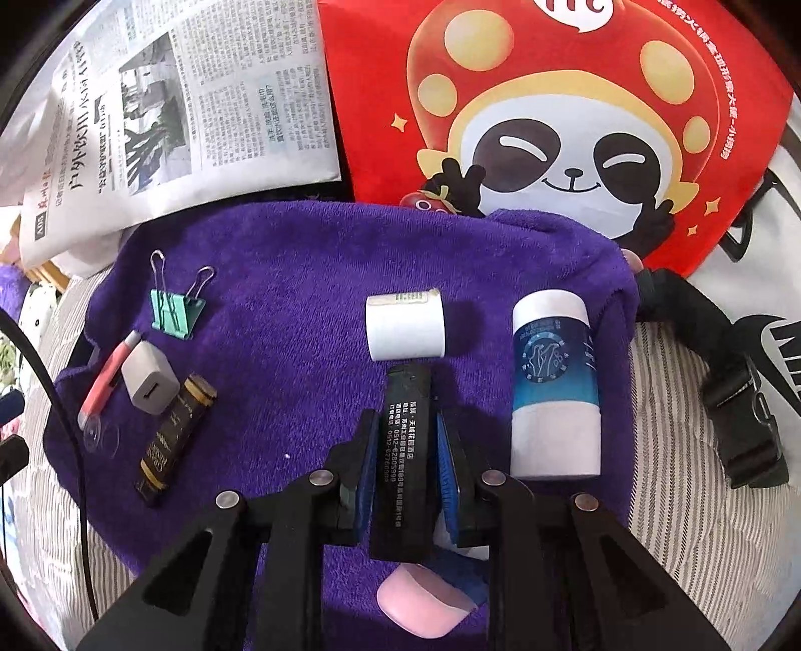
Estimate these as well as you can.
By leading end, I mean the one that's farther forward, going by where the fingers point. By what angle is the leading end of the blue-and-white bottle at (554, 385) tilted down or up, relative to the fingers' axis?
47 degrees up
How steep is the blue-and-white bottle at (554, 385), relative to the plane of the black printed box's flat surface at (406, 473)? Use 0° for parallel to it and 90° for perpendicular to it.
1 degree
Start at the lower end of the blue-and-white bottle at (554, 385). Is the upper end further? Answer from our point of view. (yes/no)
yes
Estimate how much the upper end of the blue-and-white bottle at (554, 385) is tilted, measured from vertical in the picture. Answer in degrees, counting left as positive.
3
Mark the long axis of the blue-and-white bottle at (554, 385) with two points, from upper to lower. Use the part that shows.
(545, 290) and (553, 480)
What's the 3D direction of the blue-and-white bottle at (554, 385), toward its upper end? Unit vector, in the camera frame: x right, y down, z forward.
(0.16, -0.84, 0.51)
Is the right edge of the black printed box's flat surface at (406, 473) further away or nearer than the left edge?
nearer
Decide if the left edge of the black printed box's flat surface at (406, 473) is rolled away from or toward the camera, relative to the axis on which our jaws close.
away
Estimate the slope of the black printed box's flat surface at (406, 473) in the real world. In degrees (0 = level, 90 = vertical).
10 degrees
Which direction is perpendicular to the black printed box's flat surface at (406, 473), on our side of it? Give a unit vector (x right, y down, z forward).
(-0.19, -0.56, -0.81)
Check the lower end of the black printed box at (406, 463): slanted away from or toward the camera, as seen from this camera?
toward
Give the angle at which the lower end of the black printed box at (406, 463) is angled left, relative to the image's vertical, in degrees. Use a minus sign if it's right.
2
